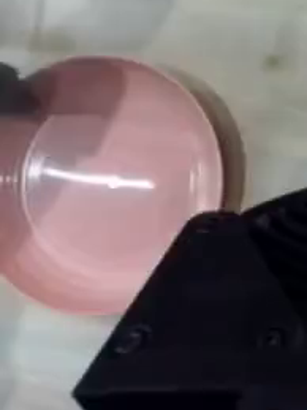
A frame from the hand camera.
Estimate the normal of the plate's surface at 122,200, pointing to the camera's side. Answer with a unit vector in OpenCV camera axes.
x=-0.63, y=-0.02, z=-0.77
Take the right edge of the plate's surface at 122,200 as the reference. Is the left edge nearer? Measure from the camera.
no
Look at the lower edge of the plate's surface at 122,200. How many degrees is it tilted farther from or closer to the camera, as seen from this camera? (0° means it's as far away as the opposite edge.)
closer to the camera by 2 degrees
